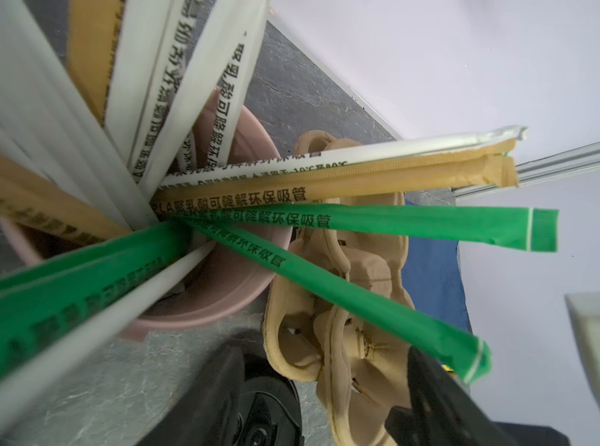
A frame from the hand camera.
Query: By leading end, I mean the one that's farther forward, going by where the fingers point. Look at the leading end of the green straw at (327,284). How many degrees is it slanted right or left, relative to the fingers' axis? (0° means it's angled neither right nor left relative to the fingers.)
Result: 55° left
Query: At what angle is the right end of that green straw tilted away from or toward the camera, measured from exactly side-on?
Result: 32° toward
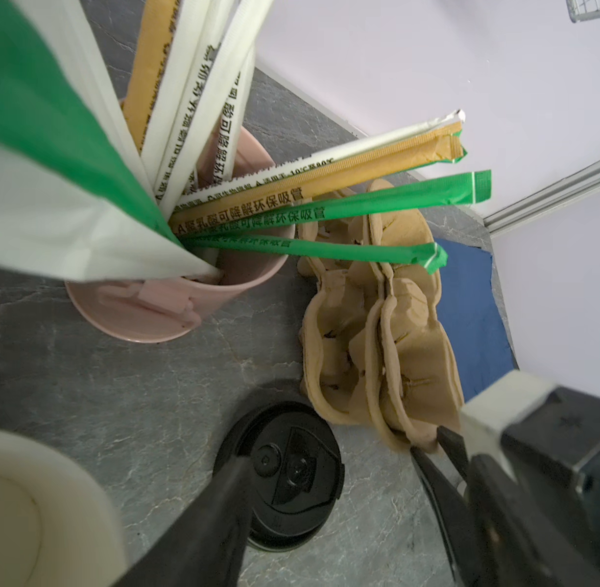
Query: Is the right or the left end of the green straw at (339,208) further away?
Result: Left
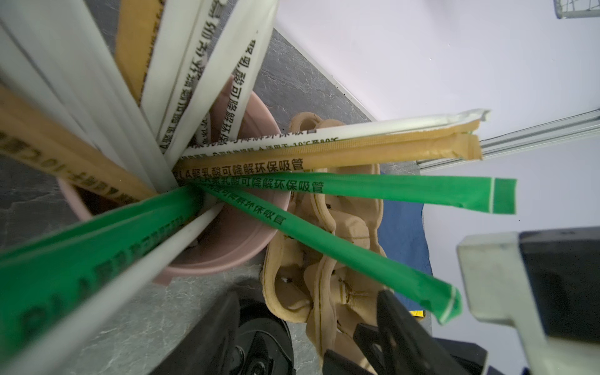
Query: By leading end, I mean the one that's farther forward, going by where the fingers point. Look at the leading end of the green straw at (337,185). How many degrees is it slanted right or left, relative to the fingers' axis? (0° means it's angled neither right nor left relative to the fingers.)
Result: 71° left
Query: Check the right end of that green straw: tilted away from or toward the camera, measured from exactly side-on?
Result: Toward
